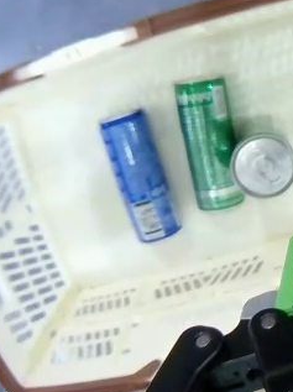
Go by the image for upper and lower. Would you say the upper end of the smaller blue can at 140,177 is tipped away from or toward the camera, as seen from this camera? Toward.
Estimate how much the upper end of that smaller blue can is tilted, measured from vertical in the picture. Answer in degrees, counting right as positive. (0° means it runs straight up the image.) -20
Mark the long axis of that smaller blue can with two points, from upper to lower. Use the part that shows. 119,115 and 164,238
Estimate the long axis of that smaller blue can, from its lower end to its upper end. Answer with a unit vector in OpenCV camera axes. x=-0.35, y=-0.92, z=-0.19
